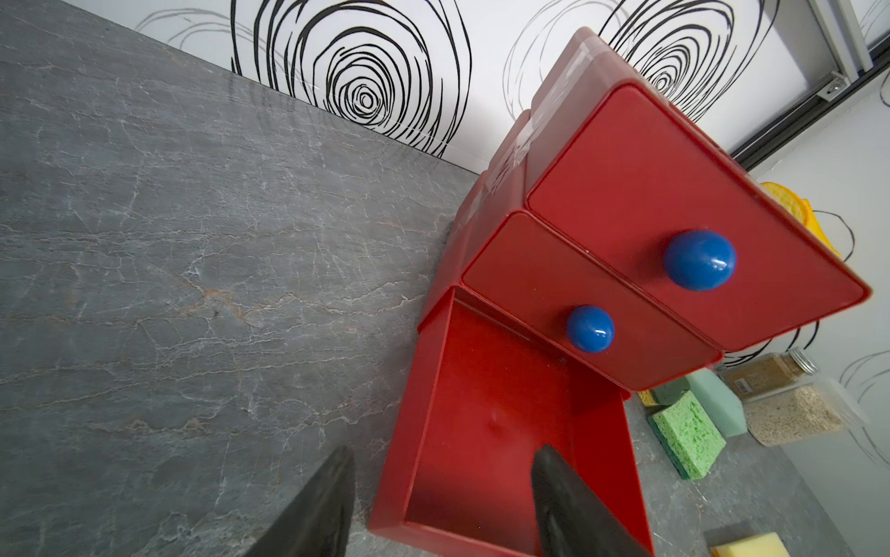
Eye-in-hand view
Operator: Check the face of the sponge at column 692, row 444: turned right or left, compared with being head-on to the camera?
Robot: right
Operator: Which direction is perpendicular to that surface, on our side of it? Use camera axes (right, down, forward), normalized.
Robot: x=0.49, y=-0.58, z=-0.65
